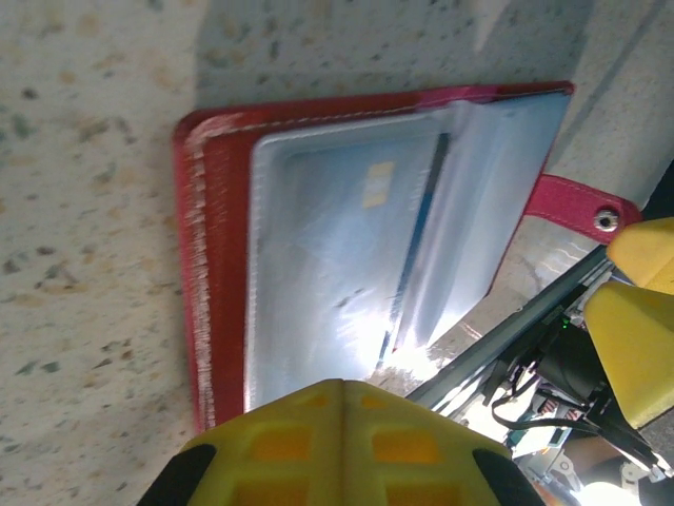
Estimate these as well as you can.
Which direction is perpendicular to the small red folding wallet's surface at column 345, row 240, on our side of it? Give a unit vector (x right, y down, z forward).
x=0.65, y=0.47, z=-0.60
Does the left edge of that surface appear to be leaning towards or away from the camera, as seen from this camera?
Towards the camera
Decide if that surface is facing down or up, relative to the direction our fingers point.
Down
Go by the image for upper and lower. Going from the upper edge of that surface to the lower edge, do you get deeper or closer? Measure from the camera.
Deeper
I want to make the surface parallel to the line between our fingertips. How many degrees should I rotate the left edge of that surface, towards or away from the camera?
Turn it 42 degrees away from the camera
